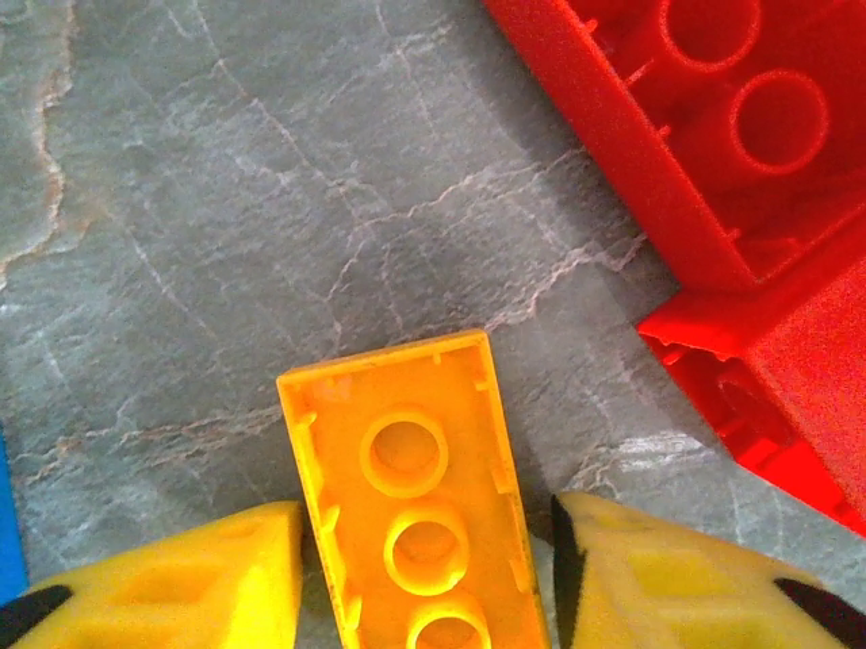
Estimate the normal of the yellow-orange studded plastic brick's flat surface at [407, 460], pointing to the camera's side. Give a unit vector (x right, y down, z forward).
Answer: [-0.01, 0.08, -1.00]
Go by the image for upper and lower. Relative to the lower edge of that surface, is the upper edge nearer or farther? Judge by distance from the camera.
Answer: Nearer
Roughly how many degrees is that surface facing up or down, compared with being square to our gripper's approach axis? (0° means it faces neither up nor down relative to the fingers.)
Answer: Up by 21°
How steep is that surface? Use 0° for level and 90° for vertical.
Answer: 2°
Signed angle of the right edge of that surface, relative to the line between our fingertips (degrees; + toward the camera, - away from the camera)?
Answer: 0
